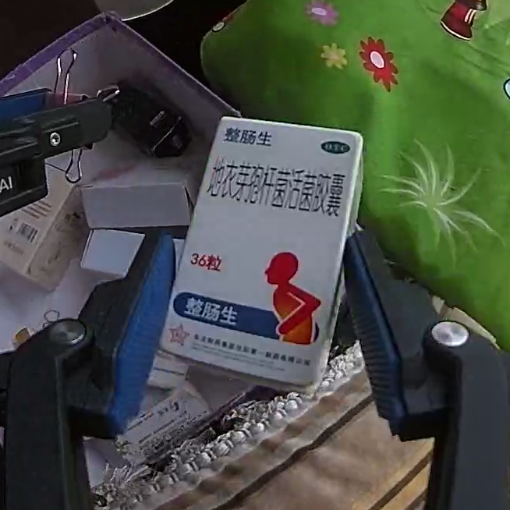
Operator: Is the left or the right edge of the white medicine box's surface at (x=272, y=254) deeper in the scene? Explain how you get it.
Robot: Normal (right, down, forward): x=-0.21, y=-0.22, z=-0.95
Result: Left.
